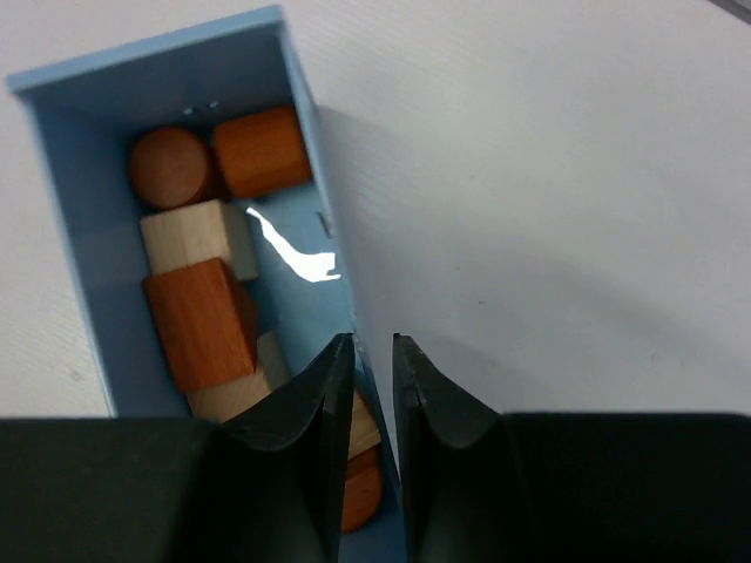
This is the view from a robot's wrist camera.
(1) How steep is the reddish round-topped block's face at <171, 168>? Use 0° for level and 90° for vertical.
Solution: 2°
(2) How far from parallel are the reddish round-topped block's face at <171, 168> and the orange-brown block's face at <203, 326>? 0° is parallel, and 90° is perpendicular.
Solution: 3°
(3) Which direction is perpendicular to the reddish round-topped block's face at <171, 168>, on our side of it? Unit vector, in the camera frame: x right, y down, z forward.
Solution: [0.04, 0.04, -1.00]
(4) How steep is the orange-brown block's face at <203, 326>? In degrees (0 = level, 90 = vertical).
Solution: 0°
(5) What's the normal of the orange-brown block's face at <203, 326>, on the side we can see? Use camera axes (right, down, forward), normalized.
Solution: [0.01, 0.06, -1.00]
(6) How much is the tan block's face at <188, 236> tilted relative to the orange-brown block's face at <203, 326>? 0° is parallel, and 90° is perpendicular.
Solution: 0°
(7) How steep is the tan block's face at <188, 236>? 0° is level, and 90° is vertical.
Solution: 0°
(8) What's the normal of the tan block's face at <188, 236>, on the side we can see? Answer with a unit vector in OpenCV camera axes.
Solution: [0.01, 0.06, -1.00]
